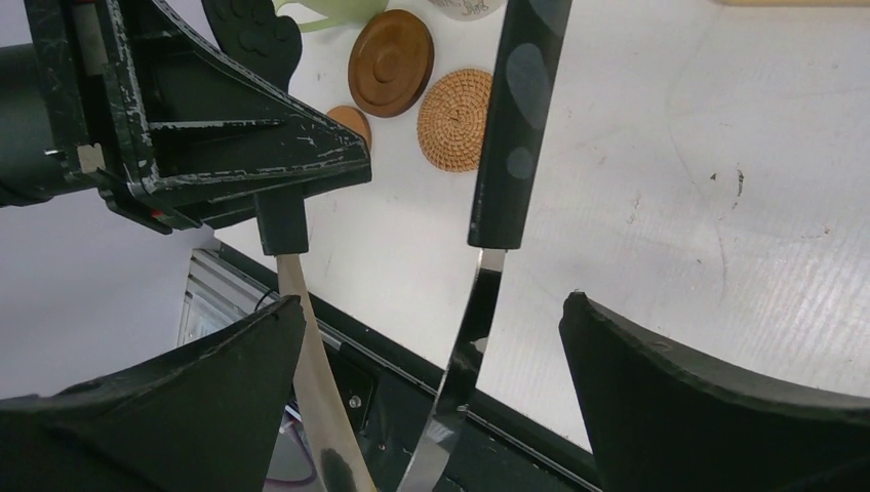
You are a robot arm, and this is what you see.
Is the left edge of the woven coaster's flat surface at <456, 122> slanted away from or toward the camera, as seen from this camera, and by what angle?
Away by 32 degrees.

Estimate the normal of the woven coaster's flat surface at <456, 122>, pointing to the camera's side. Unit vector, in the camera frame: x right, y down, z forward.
x=-0.56, y=-0.02, z=-0.83

